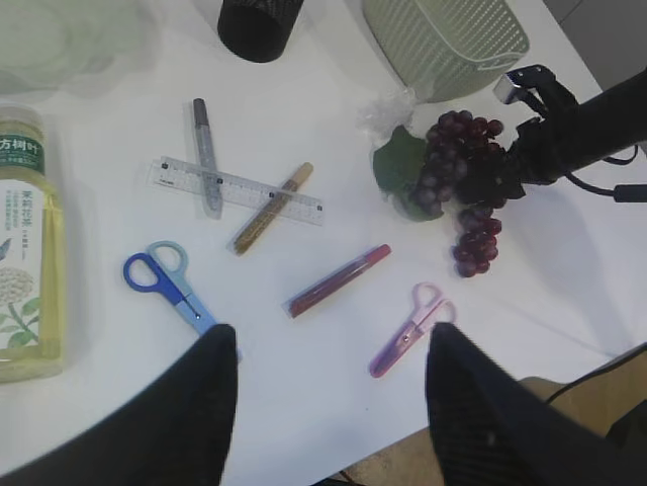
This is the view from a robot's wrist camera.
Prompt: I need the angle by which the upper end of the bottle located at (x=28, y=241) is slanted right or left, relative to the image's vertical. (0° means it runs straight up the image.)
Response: left by 4°

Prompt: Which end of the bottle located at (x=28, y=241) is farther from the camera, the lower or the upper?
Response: upper

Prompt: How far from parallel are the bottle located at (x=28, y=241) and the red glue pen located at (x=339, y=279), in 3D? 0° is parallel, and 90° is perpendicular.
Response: 69°

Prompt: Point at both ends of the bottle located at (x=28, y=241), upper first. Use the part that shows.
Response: (x=20, y=105) and (x=37, y=377)

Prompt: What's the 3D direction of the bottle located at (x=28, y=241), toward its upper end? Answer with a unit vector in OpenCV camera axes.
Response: x=-0.29, y=-0.88, z=0.37

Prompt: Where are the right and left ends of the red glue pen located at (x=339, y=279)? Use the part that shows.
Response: (x=389, y=247) and (x=288, y=311)

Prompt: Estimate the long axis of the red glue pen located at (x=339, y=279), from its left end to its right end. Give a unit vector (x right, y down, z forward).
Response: x=0.74, y=-0.42, z=0.52

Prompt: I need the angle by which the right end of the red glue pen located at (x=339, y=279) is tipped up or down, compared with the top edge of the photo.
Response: up by 33°

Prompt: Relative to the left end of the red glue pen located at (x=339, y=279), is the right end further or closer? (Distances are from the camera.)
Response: further

